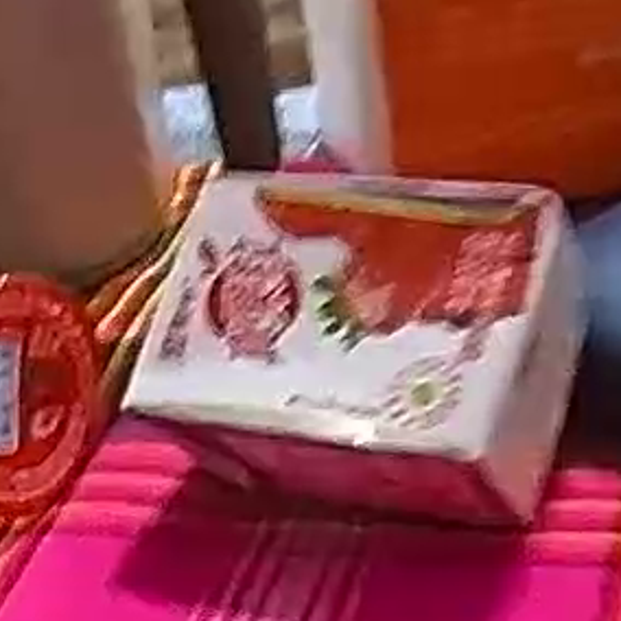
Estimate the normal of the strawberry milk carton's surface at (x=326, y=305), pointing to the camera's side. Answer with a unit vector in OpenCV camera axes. x=-0.32, y=-0.43, z=-0.84
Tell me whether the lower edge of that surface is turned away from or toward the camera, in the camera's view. toward
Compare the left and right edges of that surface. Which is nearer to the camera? right
